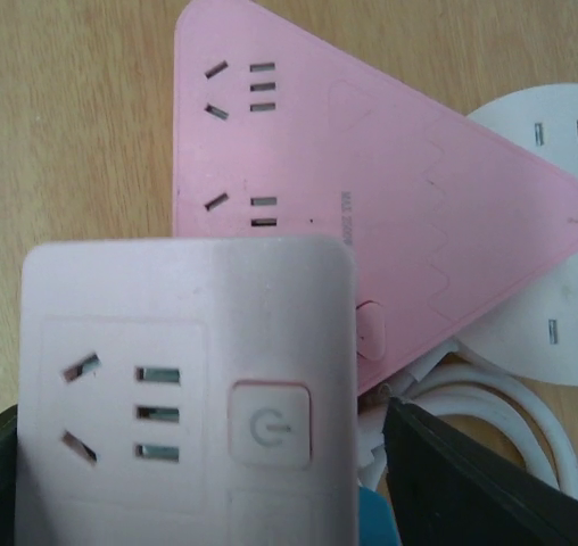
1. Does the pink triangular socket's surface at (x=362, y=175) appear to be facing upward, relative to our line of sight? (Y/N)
Y
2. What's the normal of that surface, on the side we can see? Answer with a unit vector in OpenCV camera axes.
(-0.01, -0.09, -1.00)
